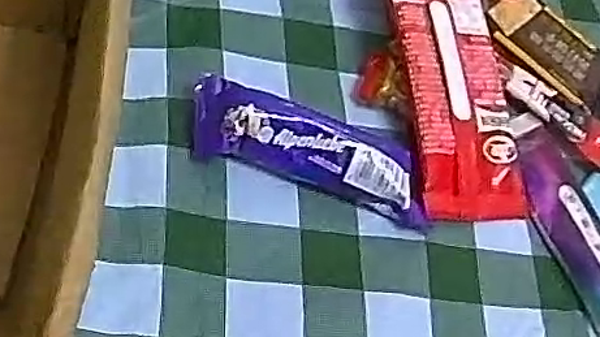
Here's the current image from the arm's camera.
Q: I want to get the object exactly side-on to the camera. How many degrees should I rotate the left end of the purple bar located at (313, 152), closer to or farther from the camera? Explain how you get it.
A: Ends: left (187, 104); right (436, 201)
Axis, right to left (right, down, forward): (-0.93, -0.34, -0.16)
Result: Turn it 10 degrees farther from the camera
